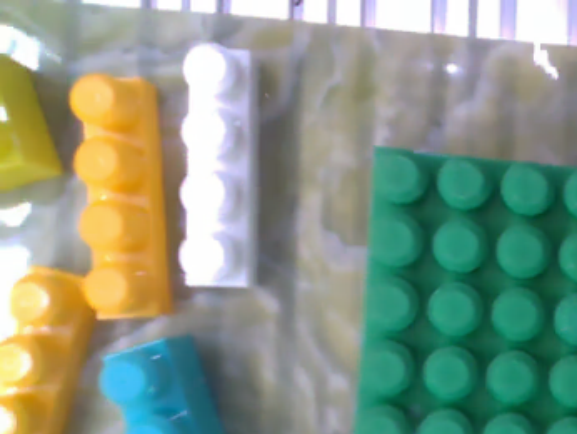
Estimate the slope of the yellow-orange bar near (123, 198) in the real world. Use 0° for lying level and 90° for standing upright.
0°
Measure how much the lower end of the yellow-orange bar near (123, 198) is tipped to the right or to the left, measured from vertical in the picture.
4° to the right
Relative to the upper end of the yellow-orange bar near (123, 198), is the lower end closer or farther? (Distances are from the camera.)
closer
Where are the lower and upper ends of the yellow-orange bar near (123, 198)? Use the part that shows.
(131, 318) and (115, 74)
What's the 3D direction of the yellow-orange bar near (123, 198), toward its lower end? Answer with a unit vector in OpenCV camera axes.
(0.05, 0.99, -0.12)
